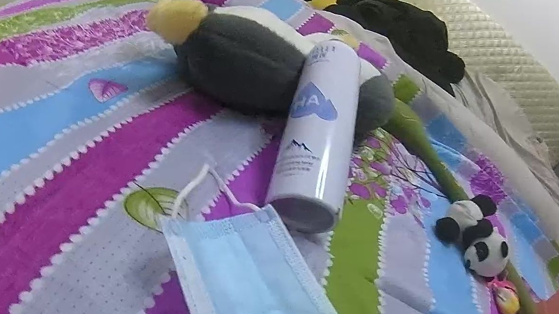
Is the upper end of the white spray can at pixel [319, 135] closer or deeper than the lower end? deeper
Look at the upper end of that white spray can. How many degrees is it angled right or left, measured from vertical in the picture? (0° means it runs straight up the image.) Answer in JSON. {"direction": "right", "degrees": 11}
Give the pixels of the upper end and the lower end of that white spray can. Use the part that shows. [336, 39] and [300, 232]
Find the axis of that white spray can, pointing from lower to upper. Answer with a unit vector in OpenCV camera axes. (0.20, -0.80, 0.57)
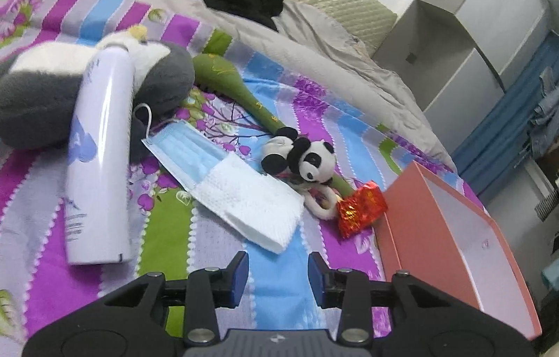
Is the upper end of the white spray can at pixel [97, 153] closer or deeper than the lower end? deeper
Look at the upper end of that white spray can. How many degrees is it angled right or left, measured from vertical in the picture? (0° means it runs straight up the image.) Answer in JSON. {"direction": "right", "degrees": 4}
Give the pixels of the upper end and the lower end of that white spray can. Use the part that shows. [116, 45] and [100, 263]
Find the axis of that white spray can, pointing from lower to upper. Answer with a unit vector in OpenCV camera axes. (-0.16, -0.95, 0.26)
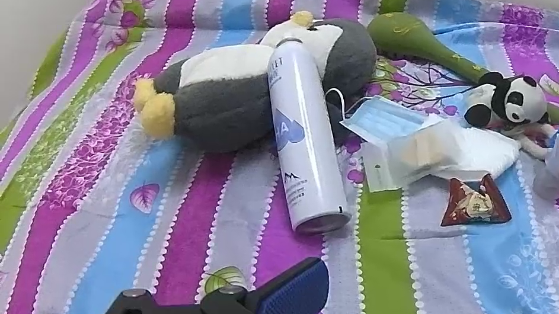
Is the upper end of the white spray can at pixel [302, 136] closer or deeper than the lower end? deeper
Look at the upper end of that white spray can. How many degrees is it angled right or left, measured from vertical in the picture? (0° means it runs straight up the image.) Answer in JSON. {"direction": "left", "degrees": 9}
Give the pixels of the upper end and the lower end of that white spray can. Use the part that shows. [289, 39] and [320, 233]
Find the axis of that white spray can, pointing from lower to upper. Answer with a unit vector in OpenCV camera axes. (-0.13, -0.88, 0.45)
